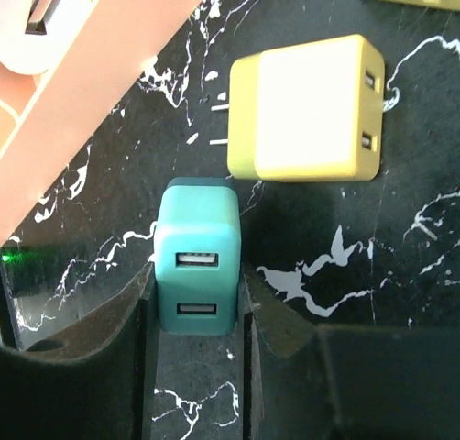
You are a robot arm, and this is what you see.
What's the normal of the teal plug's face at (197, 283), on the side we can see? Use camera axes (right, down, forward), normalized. (0.03, 0.32, -0.95)
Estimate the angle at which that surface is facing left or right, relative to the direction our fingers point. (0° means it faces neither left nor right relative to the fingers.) 0°
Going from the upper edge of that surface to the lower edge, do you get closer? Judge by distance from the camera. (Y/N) N
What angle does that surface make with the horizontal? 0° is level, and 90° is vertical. 44°
